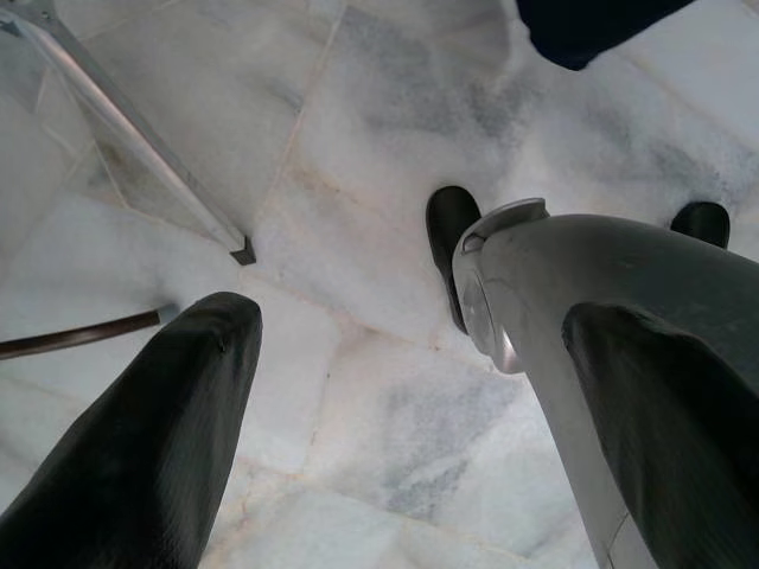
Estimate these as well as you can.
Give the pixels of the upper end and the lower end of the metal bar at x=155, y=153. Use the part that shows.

x=23, y=9 and x=253, y=262

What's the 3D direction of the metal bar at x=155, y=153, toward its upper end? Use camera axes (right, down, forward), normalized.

[-0.14, -0.37, -0.92]

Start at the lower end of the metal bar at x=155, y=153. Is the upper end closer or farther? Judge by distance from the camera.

closer

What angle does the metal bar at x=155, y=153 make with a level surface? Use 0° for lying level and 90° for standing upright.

58°

